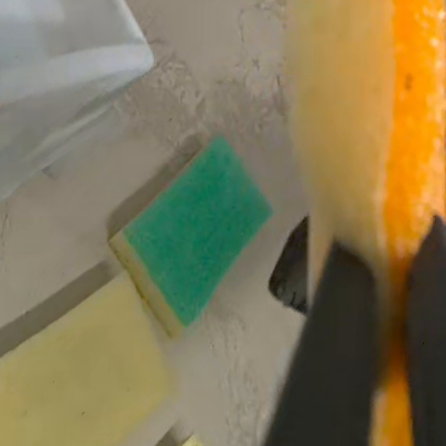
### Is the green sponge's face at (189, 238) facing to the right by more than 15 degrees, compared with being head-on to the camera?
yes

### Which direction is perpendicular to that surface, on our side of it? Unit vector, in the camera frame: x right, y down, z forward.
[0.62, -0.36, -0.70]

